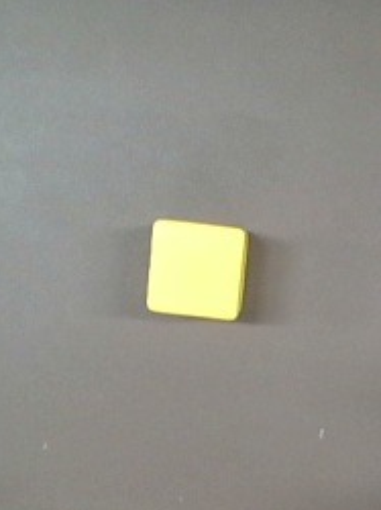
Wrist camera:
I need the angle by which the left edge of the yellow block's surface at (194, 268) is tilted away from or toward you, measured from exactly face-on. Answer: 4° away.
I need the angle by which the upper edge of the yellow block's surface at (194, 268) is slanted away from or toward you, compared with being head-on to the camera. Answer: 4° toward.
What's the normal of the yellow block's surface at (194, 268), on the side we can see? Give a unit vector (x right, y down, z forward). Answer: x=-0.08, y=0.05, z=-1.00
